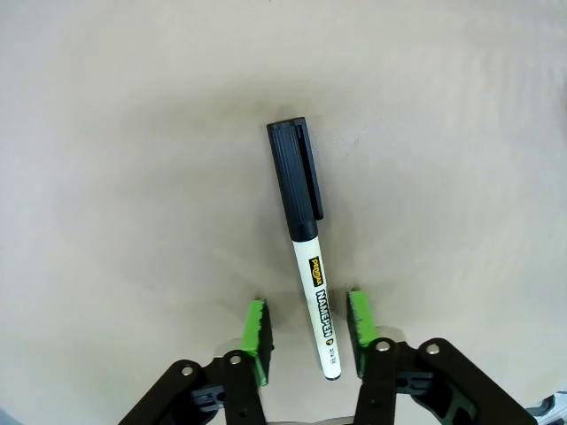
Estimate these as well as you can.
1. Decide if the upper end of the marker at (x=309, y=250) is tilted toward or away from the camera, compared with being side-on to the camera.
toward
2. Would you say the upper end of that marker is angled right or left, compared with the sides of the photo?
left
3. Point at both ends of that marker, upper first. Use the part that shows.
(x=285, y=120) and (x=330, y=380)
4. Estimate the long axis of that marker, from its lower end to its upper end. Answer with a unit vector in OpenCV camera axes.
(-0.19, -0.94, -0.30)
